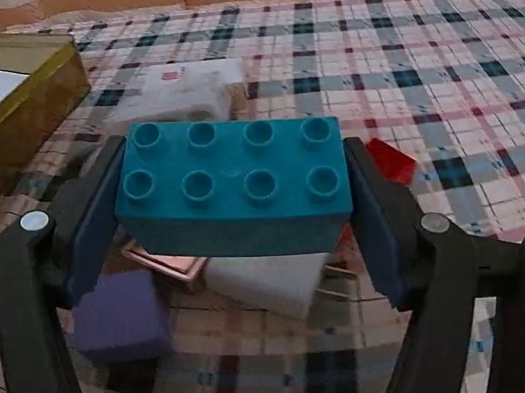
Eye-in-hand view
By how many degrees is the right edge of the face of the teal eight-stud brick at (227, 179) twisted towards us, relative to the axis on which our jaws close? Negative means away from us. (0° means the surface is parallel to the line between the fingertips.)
5

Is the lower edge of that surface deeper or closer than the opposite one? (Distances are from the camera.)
Closer.

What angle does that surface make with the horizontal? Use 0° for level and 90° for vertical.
18 degrees.

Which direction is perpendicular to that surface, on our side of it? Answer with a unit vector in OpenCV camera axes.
x=-0.02, y=-0.39, z=-0.92

